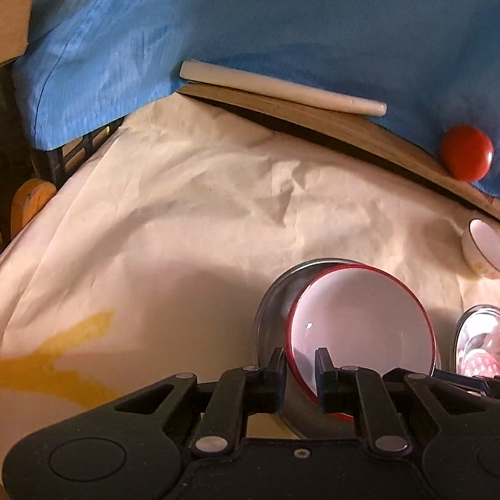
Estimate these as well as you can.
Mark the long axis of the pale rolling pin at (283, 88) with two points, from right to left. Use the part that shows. (383, 117) and (179, 73)
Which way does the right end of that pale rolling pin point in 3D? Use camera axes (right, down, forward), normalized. (0.98, 0.08, 0.19)
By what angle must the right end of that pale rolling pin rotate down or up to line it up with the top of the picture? Turn it 12 deg up
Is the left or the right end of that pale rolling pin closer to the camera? Left
